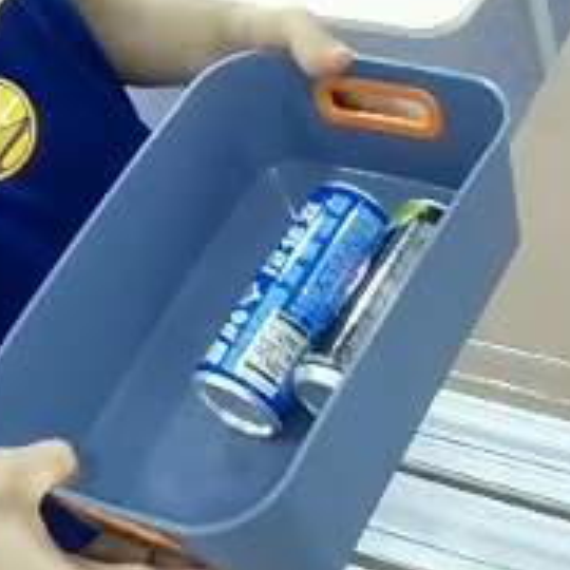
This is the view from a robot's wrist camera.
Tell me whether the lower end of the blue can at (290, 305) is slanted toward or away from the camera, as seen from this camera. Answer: Toward
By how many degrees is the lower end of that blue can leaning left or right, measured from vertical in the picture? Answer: 31° left
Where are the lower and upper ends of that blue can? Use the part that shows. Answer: (222, 421) and (361, 191)
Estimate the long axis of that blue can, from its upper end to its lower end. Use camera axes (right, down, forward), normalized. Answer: [-0.49, 0.81, -0.32]
